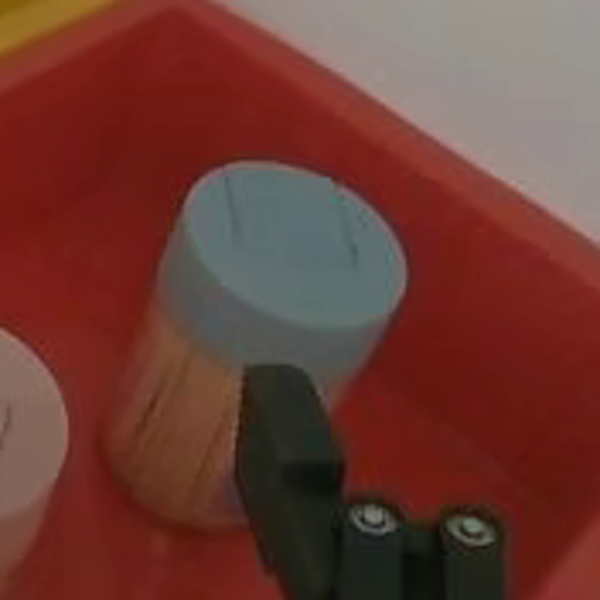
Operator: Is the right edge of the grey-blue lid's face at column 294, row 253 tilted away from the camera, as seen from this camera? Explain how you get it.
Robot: Normal (right, down, forward): (0.35, -0.65, -0.67)
Result: Yes.
